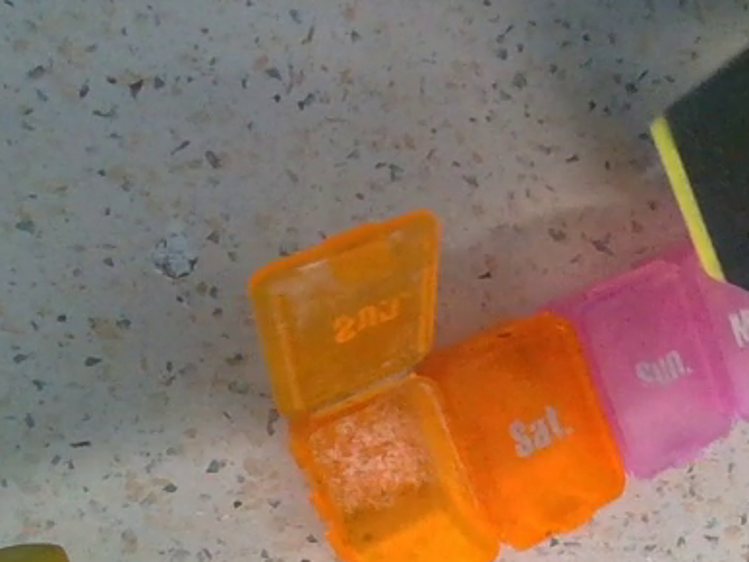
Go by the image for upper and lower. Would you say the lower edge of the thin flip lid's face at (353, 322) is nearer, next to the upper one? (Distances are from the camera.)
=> no
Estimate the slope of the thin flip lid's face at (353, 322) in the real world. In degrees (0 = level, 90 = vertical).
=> 24 degrees
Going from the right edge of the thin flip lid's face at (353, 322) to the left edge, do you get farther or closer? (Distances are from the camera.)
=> closer
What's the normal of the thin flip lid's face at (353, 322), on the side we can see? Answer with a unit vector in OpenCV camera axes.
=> [0.37, 0.34, -0.87]
